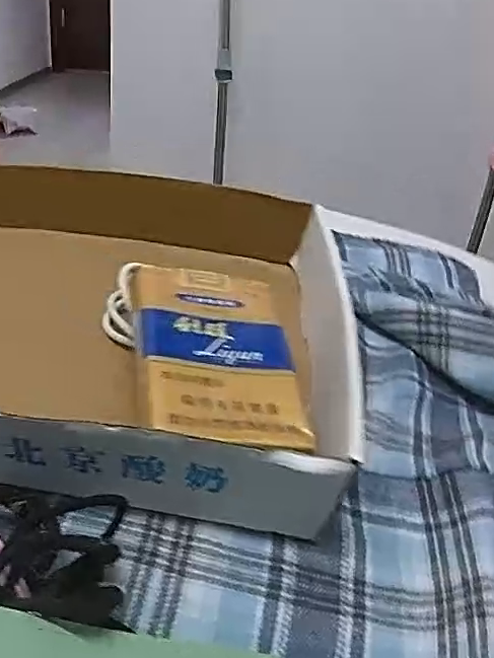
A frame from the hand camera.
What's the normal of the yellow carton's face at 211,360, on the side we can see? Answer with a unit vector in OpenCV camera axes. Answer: (0.28, -0.75, -0.60)
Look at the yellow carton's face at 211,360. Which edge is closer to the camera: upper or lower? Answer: lower
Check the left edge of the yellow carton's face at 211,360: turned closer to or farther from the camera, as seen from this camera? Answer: closer
